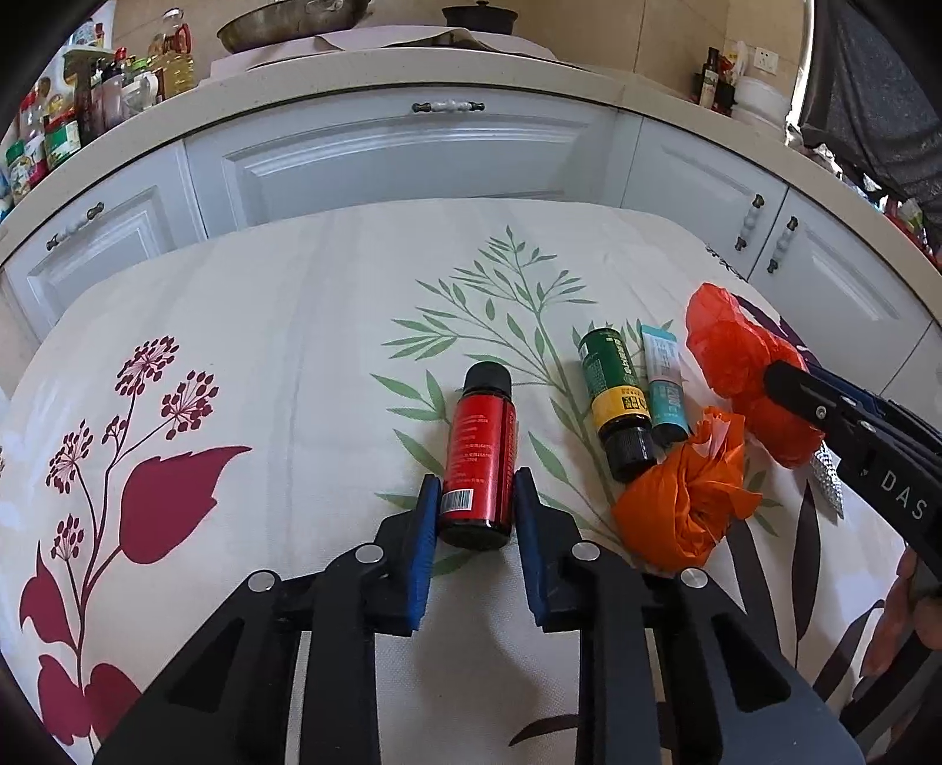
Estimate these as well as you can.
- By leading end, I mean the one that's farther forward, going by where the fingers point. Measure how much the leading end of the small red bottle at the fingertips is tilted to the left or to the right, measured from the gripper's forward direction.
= right by 7°
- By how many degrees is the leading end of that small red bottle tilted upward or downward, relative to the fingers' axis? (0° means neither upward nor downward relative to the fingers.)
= up by 32°
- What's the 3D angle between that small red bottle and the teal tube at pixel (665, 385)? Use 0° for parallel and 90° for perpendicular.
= 16°
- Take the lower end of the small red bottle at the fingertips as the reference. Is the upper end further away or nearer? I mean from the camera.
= further away
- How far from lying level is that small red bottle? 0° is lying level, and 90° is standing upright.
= 2°
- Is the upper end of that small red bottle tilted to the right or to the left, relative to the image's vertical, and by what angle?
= right by 6°
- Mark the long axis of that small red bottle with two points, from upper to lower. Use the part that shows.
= (491, 362) and (472, 550)
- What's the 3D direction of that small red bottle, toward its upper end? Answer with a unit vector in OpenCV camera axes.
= (0.11, -0.71, 0.70)
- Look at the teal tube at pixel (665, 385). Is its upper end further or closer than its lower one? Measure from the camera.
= further
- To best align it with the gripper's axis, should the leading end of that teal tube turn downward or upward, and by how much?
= turn it down by 25°
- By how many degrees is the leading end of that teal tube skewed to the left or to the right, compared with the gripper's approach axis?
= right by 22°
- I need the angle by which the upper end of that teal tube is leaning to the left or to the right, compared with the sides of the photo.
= left by 7°
